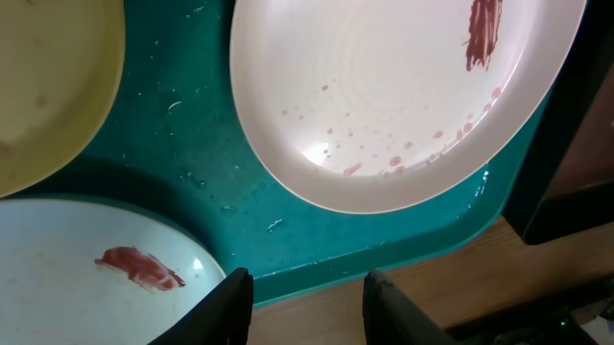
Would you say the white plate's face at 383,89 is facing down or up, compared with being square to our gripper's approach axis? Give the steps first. Normal (right, down, forward): [0.27, 0.54, -0.80]
Fingers: [0.01, -0.44, 0.90]
Result: Down
